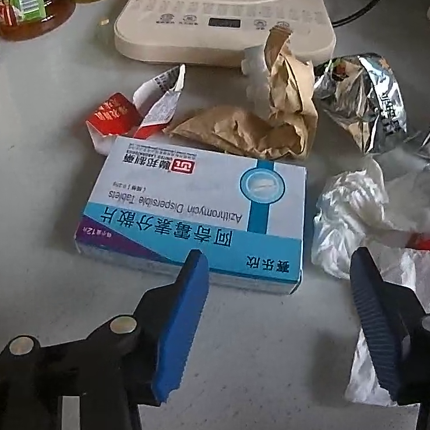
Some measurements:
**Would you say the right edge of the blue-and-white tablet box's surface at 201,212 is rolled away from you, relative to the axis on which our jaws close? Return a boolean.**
True

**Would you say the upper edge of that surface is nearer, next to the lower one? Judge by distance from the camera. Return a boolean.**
False

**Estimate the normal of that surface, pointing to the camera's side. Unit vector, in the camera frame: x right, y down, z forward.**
x=0.02, y=-0.49, z=-0.87

